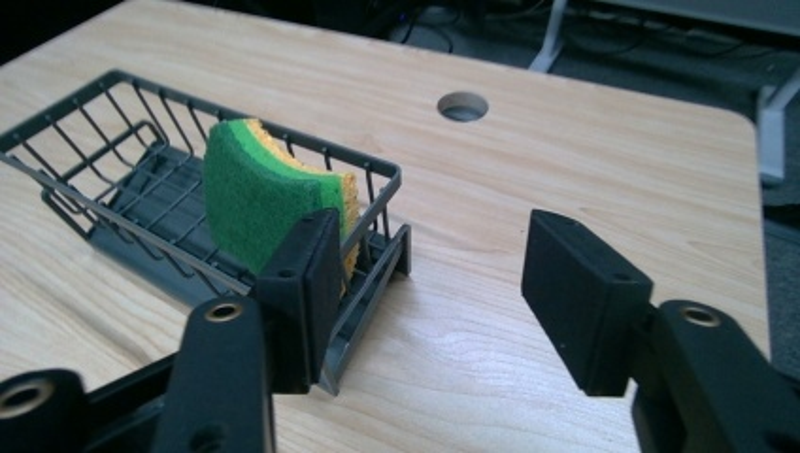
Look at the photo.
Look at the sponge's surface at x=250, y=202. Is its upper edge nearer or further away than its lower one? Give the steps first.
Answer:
Normal (right, down, forward): [-0.60, 0.18, -0.78]
Result: nearer
